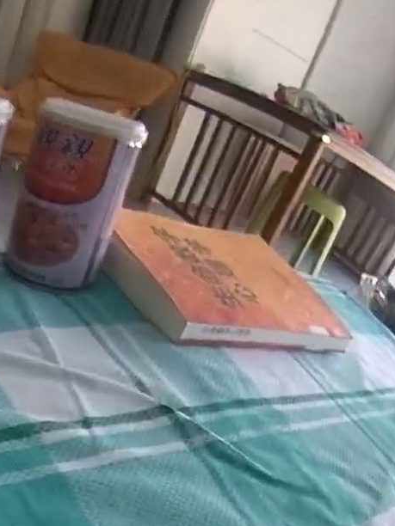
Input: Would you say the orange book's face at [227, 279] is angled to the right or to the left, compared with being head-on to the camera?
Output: Right.
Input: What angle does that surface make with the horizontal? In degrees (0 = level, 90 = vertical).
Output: 5°.
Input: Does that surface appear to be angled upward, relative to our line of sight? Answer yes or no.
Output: Yes.
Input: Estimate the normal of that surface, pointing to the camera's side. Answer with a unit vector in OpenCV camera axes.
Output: x=0.46, y=-0.81, z=-0.38
